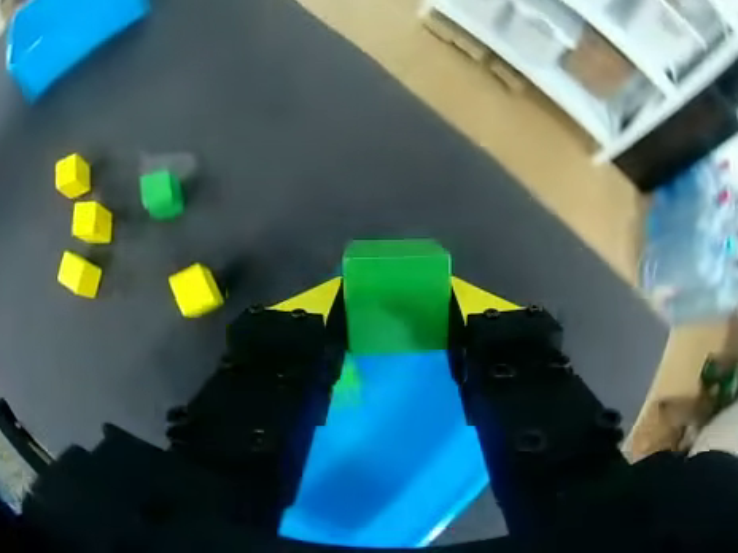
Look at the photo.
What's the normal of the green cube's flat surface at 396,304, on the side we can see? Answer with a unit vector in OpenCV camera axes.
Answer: [-0.08, 0.23, -0.97]
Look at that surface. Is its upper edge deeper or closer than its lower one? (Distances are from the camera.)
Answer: closer
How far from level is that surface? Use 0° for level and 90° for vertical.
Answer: 24°
